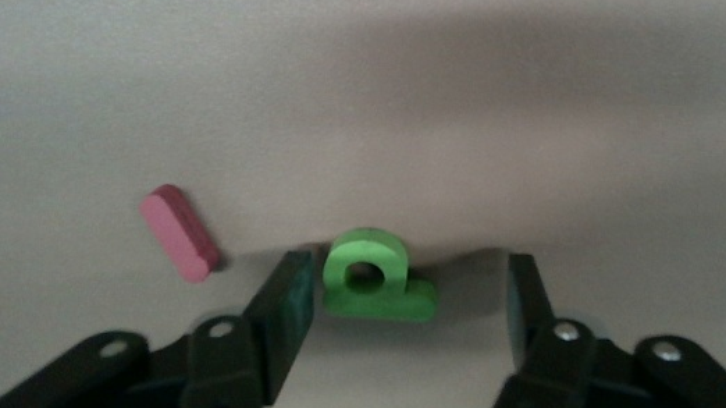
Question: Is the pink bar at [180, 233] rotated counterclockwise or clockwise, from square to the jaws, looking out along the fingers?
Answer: counterclockwise

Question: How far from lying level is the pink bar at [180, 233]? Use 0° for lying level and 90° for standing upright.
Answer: 3 degrees

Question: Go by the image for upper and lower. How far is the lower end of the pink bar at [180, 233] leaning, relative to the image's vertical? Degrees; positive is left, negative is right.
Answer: -31

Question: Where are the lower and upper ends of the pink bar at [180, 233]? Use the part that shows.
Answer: [206, 277] and [154, 189]

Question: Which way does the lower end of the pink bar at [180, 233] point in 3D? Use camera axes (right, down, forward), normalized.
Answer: [0.48, 0.85, 0.23]

